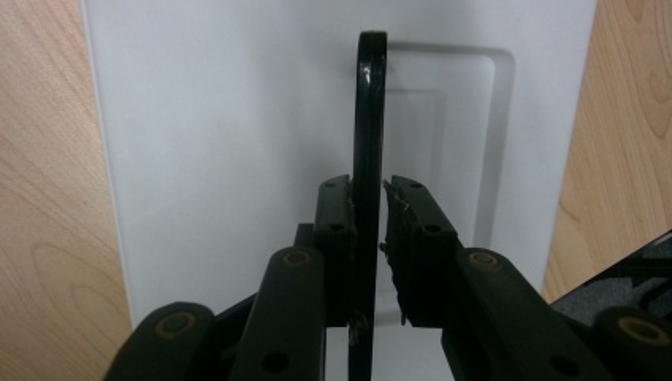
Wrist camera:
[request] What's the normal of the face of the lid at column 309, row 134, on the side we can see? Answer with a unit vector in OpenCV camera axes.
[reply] [0.23, 0.27, -0.94]
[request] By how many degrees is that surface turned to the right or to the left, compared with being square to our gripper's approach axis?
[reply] 13 degrees right
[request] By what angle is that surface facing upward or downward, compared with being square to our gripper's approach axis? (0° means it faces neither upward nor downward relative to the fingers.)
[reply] 2 degrees up
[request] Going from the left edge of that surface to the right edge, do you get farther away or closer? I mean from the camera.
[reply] farther away
